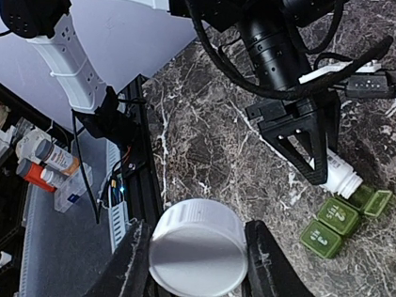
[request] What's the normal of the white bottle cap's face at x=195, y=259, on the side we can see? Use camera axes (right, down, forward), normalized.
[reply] (-0.11, 0.41, -0.90)
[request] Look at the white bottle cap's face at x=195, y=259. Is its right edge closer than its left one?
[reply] yes
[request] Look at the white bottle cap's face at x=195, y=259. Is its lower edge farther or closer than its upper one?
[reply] farther
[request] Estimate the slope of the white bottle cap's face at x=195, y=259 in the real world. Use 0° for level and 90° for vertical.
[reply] 62 degrees
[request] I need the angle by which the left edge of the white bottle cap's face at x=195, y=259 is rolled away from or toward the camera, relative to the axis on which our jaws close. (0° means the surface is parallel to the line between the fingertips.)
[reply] 6 degrees away from the camera
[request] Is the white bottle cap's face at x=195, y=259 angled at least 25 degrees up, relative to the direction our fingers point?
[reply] no
